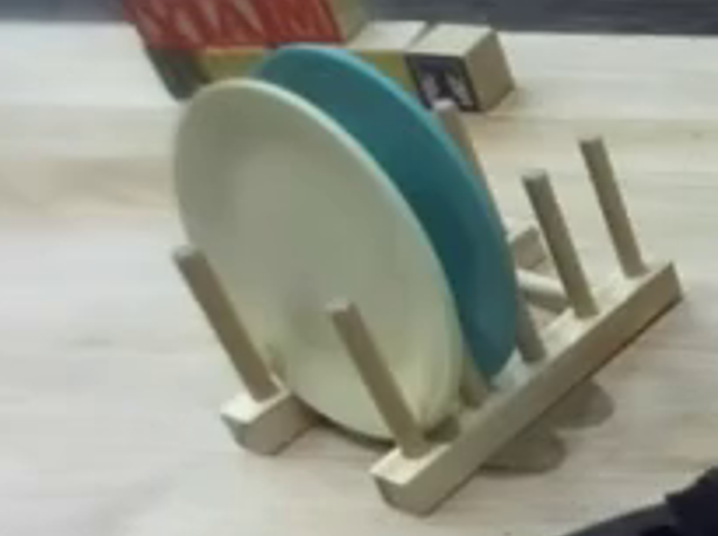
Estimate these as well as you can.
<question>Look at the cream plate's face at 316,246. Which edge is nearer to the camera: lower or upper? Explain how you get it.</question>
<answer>Normal (right, down, forward): x=-0.76, y=0.40, z=-0.51
Result: Upper.</answer>
